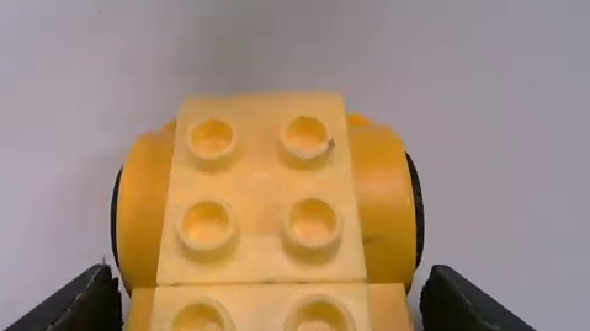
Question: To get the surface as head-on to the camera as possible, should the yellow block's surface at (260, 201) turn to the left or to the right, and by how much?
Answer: turn it to the right by 4 degrees

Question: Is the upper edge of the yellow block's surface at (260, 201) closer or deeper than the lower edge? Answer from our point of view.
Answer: deeper

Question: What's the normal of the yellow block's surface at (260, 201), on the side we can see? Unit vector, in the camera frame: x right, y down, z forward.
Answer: [0.00, -0.54, -0.84]

